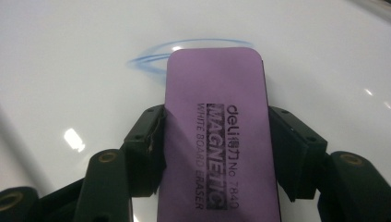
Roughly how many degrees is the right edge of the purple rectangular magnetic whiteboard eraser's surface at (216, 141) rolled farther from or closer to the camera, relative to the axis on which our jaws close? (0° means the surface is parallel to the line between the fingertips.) closer to the camera by 4 degrees
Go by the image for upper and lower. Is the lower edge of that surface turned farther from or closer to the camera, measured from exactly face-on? closer to the camera
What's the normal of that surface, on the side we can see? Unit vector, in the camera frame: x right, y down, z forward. (-0.07, -0.29, -0.95)
